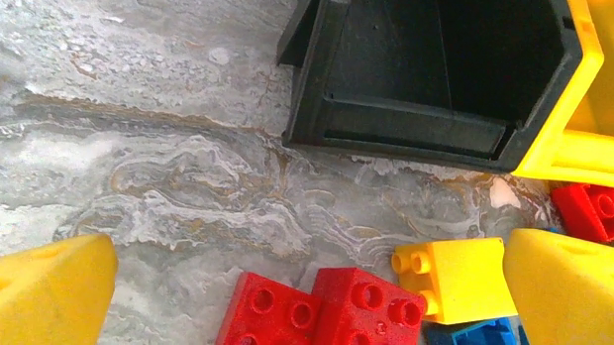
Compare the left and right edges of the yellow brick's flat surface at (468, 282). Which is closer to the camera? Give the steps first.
Normal (right, down, forward): [0.31, -0.22, -0.92]
Result: left

